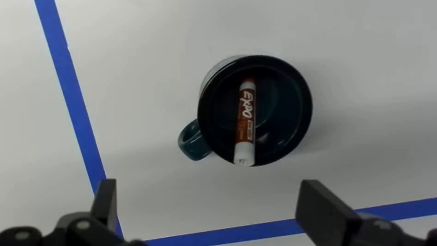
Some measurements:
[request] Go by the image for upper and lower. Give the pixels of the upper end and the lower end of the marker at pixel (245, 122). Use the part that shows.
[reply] (247, 78) and (243, 165)
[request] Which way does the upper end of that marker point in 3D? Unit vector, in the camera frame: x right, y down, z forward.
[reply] x=0.06, y=-0.83, z=0.56
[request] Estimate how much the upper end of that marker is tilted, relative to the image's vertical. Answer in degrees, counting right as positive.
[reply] 3
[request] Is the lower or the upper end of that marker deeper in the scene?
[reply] the upper end
